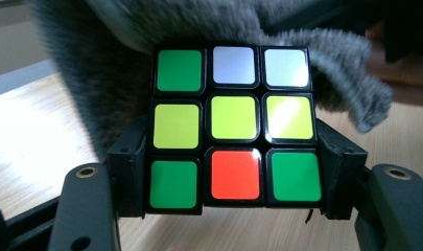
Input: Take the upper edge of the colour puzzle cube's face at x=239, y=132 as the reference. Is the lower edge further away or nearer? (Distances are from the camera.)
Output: nearer
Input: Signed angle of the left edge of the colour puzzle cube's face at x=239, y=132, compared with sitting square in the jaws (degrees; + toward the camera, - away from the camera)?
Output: -2
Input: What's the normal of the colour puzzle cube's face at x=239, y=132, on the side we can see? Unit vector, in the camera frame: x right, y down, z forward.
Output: [0.01, -0.26, -0.97]
